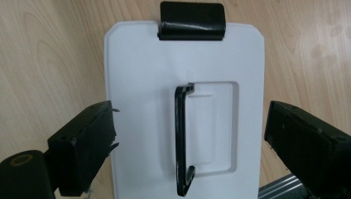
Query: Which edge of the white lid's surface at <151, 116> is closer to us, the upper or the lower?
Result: upper
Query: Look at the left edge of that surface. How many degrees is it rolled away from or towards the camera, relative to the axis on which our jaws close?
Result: towards by 10°
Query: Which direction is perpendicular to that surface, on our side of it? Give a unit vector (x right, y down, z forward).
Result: (0.19, 0.11, -0.98)
